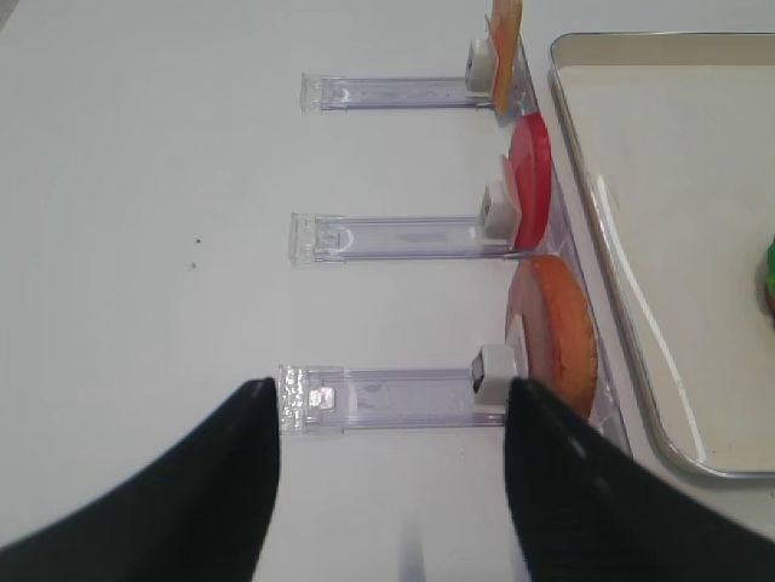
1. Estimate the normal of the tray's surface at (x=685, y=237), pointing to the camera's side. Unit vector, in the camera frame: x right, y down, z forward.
(-0.05, -0.55, -0.83)
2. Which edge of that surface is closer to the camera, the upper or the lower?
the lower edge
